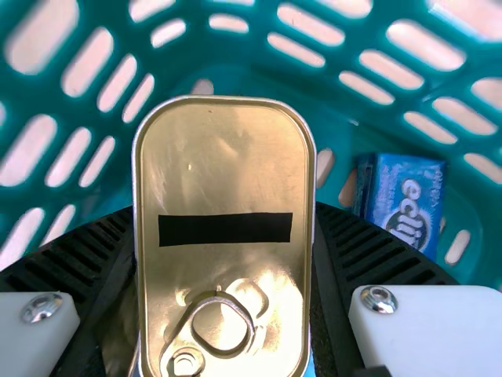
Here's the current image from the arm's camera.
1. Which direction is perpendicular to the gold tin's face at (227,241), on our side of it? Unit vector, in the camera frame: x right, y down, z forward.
x=0.12, y=0.02, z=-0.99
